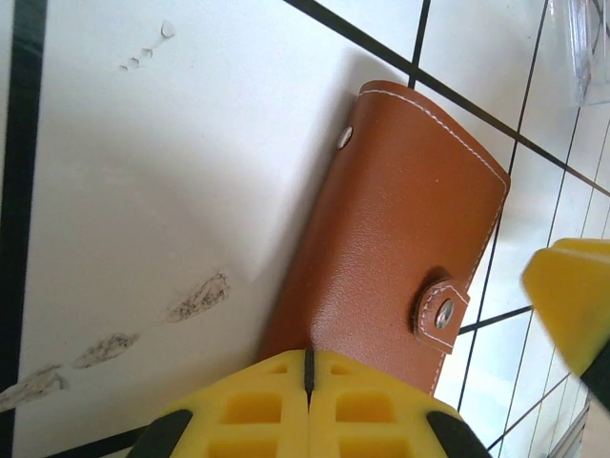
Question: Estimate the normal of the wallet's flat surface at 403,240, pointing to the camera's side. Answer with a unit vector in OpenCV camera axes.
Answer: (0.58, 0.19, -0.79)

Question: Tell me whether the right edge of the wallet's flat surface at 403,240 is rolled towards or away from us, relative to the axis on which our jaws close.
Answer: Away

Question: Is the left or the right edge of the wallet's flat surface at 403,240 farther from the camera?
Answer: Right

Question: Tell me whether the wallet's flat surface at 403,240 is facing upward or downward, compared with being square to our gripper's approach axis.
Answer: Up

